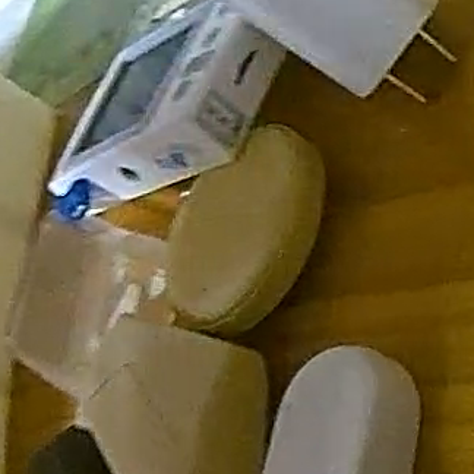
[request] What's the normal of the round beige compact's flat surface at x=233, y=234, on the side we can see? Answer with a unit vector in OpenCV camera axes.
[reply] x=-0.73, y=-0.32, z=-0.60
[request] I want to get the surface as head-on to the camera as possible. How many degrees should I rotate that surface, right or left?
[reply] turn it right by 51 degrees
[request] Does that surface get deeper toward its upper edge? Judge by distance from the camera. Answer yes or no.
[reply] yes
